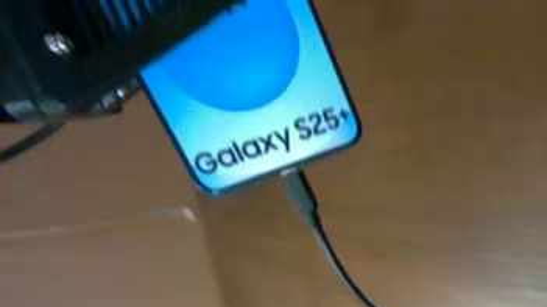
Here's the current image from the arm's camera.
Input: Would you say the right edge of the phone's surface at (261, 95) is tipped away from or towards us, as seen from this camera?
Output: Towards.
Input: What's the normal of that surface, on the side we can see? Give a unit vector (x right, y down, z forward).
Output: (-0.23, 0.06, -0.97)
